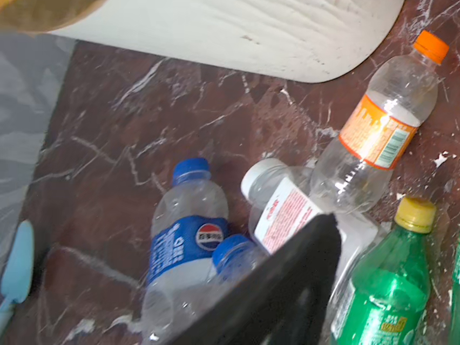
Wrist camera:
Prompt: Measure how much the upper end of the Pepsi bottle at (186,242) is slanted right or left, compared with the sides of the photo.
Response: Right by 11 deg

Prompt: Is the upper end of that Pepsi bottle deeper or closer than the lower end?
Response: Deeper

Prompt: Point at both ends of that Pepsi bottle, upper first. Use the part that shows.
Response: (202,157) and (167,341)

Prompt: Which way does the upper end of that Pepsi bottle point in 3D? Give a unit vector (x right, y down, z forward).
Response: x=0.03, y=-0.87, z=0.50

